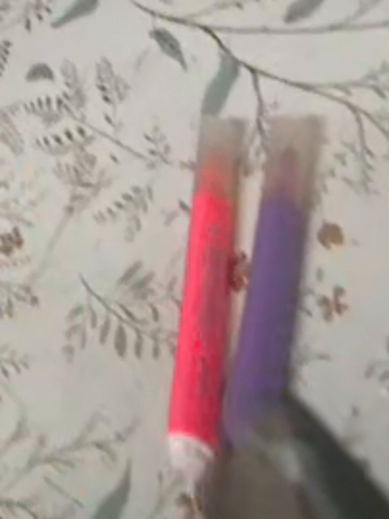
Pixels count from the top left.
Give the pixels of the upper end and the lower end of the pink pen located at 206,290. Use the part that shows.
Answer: 222,116 and 190,478
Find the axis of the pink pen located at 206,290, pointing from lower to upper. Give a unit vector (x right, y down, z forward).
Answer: [0.12, -0.77, 0.62]
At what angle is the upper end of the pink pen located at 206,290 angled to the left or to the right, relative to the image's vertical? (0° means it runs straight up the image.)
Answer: to the right by 5°
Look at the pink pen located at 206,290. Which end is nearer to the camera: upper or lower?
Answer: the lower end
